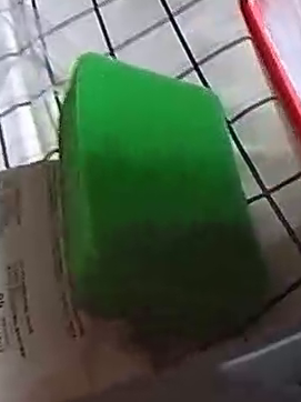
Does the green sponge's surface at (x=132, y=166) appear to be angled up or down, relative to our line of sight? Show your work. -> Normal (right, down, forward): x=0.29, y=-0.65, z=-0.71
Result: up
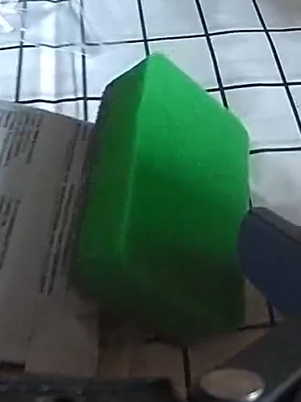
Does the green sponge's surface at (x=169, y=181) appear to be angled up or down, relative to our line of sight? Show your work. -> Normal (right, down, forward): x=0.66, y=-0.33, z=-0.67
Result: up
